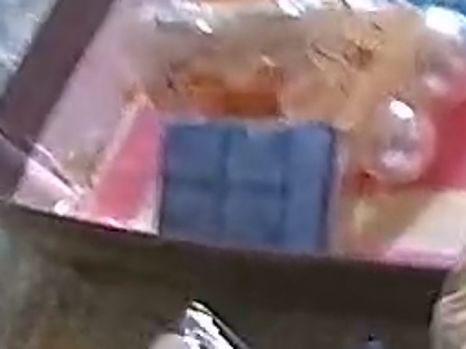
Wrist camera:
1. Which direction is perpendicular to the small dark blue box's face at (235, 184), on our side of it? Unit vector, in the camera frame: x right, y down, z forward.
x=-0.66, y=-0.12, z=-0.74
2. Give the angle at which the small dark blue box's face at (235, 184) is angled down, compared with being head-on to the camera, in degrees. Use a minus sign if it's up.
-8
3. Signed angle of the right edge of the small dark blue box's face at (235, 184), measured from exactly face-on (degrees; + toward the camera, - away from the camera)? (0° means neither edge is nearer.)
41
